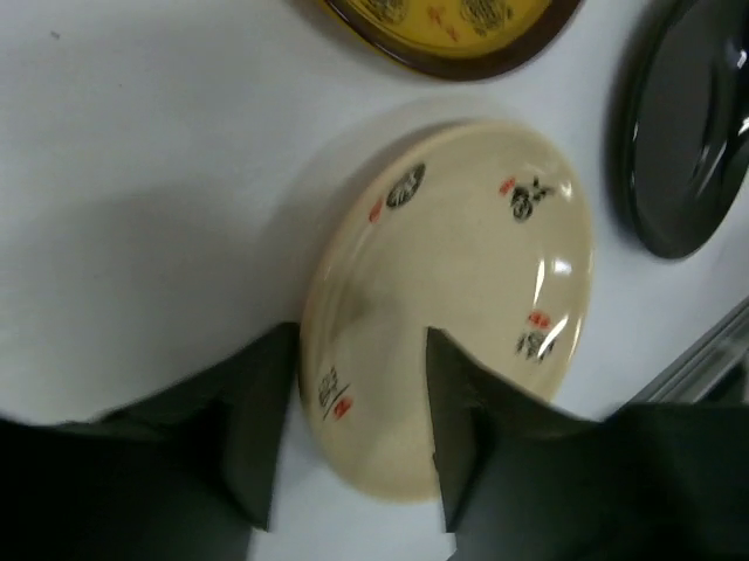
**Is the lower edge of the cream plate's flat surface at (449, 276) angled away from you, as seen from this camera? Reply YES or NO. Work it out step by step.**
Normal (right, down, forward): x=0.57, y=0.26, z=-0.78
Result: YES

